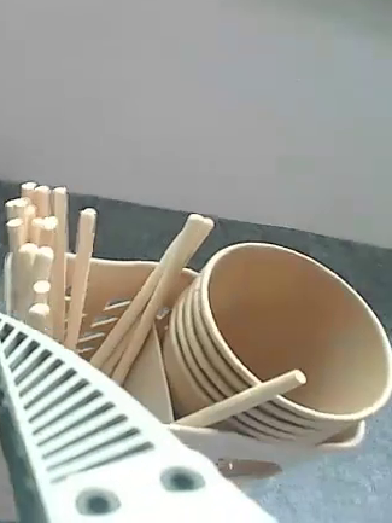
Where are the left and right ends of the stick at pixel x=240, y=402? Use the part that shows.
x=180, y=428 and x=304, y=375
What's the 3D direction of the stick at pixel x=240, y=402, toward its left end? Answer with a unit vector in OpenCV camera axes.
x=-0.77, y=0.52, z=0.37
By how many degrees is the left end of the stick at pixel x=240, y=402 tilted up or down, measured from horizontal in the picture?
23 degrees down.
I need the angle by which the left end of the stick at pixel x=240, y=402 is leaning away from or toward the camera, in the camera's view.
26 degrees away.
